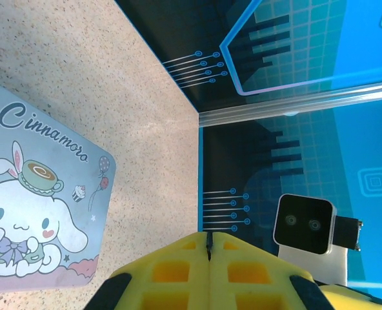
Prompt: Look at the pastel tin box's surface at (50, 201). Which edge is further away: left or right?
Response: right

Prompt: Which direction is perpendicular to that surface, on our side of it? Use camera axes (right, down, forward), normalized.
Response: x=0.92, y=-0.10, z=-0.37

